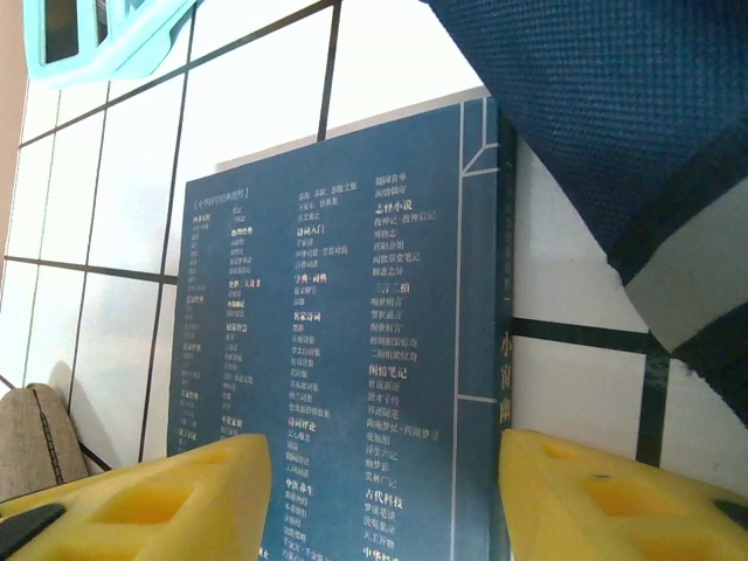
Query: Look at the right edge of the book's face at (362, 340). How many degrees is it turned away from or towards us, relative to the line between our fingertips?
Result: towards us by 37 degrees
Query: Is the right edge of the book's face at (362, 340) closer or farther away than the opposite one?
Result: closer
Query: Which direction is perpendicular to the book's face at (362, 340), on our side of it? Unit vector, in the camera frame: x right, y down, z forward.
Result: (-0.61, -0.09, -0.78)
